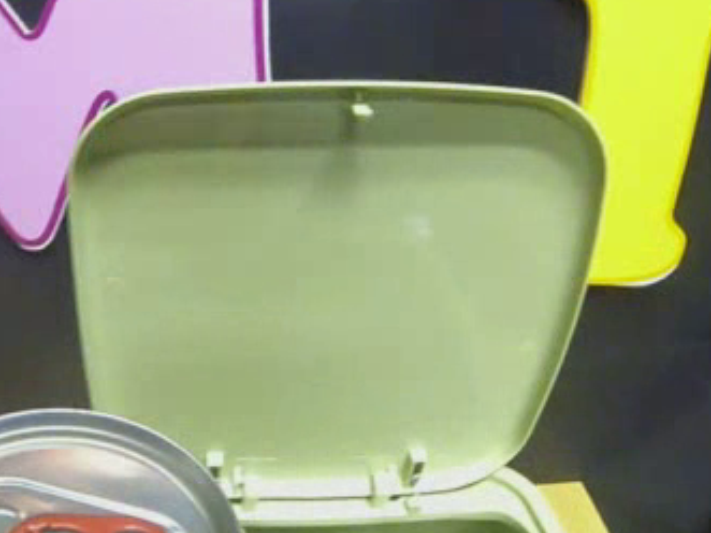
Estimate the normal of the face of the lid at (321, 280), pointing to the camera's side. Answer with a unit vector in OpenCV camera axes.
x=0.15, y=0.44, z=-0.88
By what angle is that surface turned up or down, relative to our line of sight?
28 degrees down
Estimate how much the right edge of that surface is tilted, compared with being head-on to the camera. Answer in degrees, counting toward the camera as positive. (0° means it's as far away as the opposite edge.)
-7
